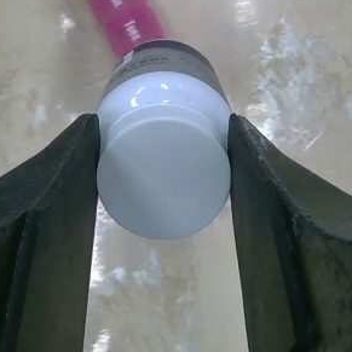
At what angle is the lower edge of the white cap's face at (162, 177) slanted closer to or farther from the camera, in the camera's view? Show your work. Normal (right, down, forward): [0.03, 0.43, -0.90]
Result: farther by 26 deg
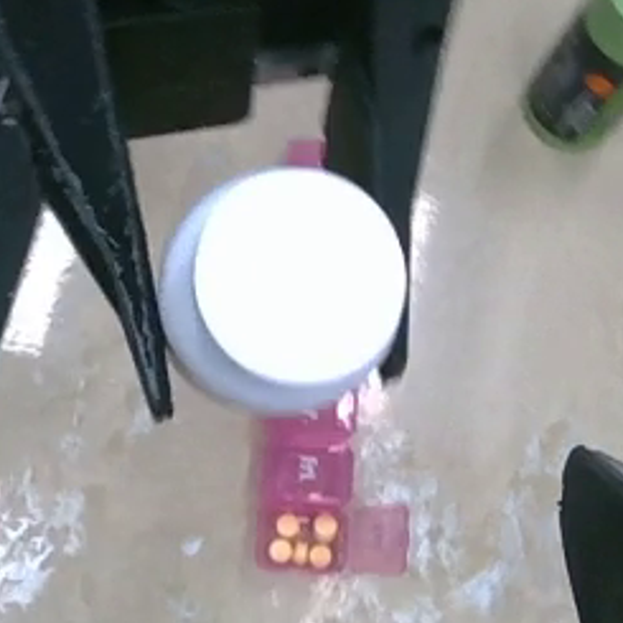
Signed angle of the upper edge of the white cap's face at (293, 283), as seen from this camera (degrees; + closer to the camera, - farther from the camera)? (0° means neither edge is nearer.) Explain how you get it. Normal (right, down, forward): [0.15, -0.14, -0.98]
Result: -10
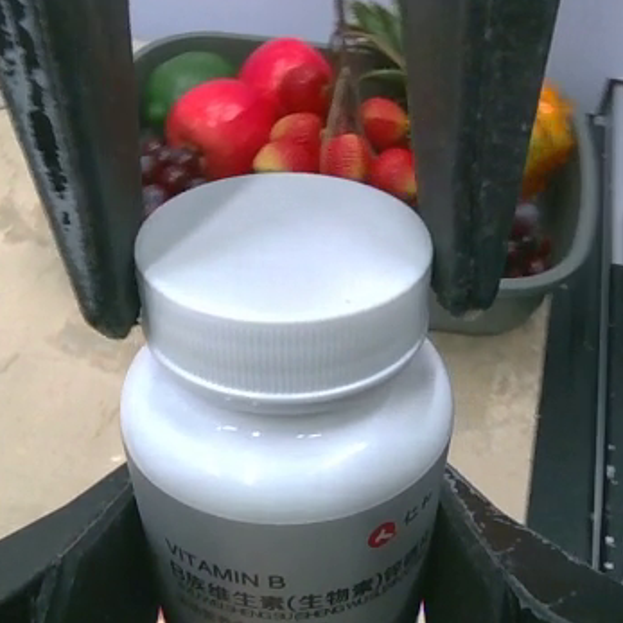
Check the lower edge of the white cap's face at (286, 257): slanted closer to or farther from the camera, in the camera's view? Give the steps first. Normal (right, down, forward): [0.01, -0.81, -0.59]
Result: closer
